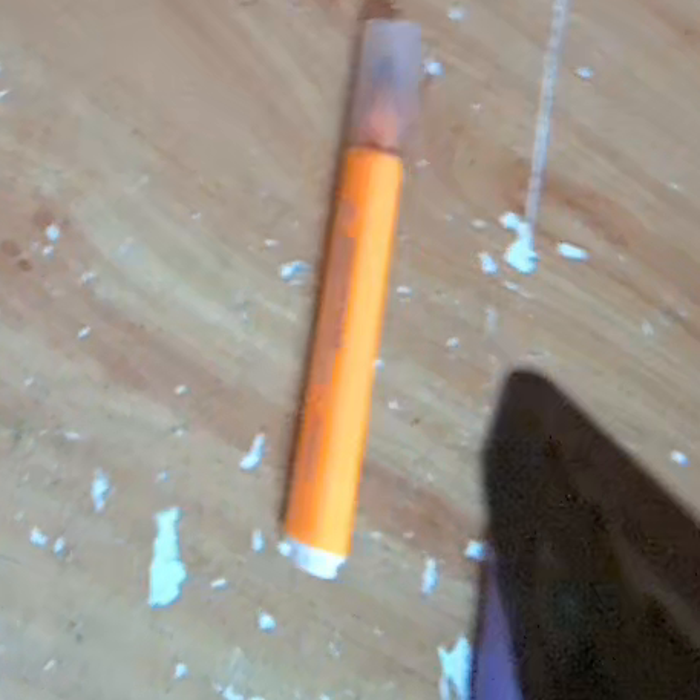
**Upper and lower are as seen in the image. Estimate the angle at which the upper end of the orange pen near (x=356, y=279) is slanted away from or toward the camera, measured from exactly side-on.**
away from the camera by 4 degrees

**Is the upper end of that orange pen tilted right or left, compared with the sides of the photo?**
right

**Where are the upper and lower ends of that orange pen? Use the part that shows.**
(x=396, y=19) and (x=312, y=573)

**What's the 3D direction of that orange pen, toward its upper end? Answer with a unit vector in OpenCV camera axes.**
x=0.23, y=-0.97, z=0.01

